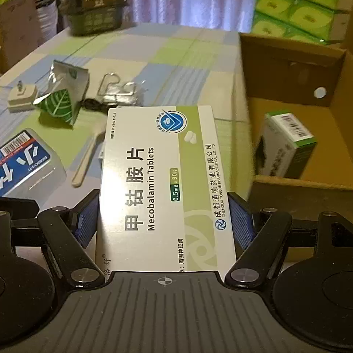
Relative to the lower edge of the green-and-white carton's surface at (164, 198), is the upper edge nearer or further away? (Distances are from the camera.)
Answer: Further away.
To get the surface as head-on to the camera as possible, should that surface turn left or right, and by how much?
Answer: 0°.
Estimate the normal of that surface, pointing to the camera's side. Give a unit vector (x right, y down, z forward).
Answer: (0.03, -0.48, -0.88)
